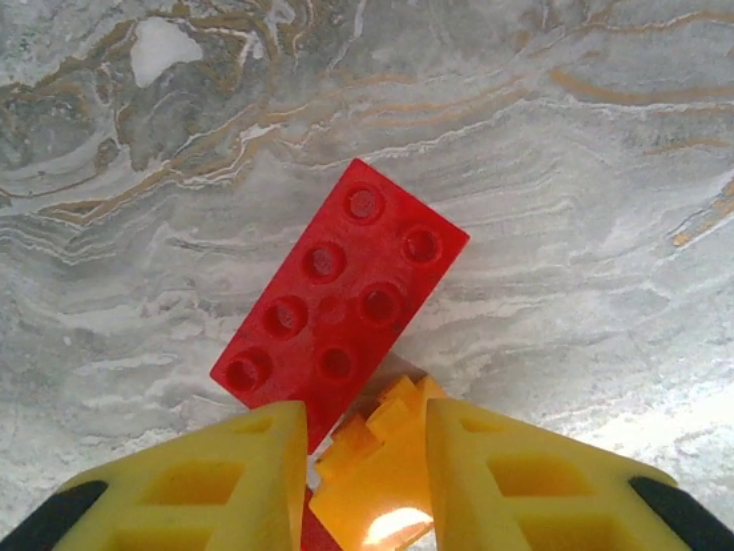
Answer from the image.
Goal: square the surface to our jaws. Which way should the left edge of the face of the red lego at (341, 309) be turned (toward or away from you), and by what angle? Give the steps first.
Normal (right, down, forward): x=-0.11, y=0.07, z=-0.99
Line between the fingertips: x=1.00, y=0.00, z=0.01
Result: Turn it 7° toward me.
